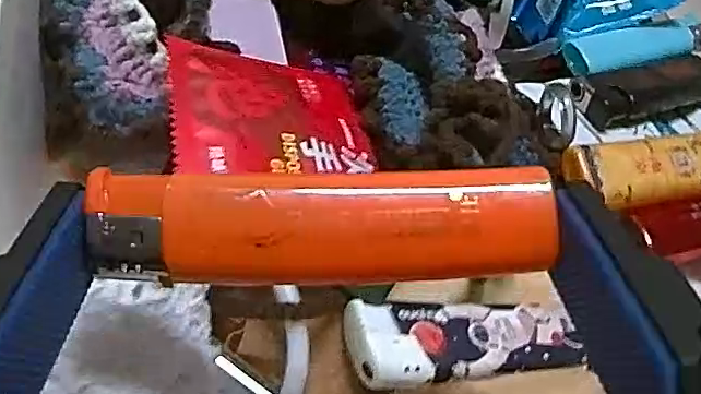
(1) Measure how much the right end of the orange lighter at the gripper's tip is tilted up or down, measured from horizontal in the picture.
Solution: 0°
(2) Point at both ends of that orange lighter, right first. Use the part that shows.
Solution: [557, 221] and [83, 224]
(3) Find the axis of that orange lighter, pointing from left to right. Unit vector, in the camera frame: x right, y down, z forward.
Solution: x=1.00, y=-0.01, z=0.03
